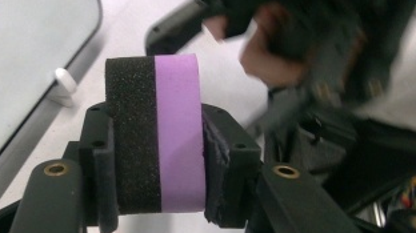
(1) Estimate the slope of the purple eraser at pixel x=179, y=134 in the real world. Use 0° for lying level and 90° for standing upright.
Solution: 25°
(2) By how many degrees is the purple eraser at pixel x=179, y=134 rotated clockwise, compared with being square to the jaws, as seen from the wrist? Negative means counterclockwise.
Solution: -3
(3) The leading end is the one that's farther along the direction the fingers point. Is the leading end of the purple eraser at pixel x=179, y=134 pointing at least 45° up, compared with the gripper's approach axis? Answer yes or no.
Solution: yes
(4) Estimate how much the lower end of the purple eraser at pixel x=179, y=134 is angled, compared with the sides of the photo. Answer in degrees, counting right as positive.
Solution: 4
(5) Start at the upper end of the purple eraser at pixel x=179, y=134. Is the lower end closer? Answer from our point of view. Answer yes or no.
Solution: yes
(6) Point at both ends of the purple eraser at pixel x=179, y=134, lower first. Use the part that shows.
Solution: x=185, y=211 and x=173, y=54
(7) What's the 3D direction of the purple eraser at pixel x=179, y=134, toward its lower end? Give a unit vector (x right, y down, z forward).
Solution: x=0.10, y=0.97, z=-0.24
